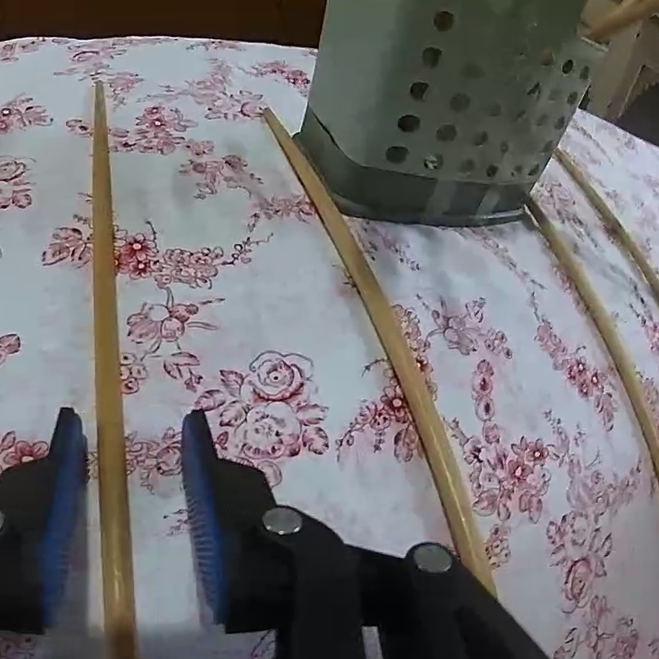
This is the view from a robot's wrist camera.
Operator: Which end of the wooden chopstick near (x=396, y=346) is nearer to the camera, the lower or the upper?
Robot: Lower
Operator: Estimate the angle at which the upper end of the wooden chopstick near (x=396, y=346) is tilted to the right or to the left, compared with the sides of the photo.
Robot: 24 degrees left
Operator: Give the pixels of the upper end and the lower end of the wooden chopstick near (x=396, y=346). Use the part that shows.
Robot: (x=266, y=109) and (x=483, y=599)
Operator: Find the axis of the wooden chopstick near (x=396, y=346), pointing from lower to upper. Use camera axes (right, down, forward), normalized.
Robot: (-0.34, -0.81, 0.48)
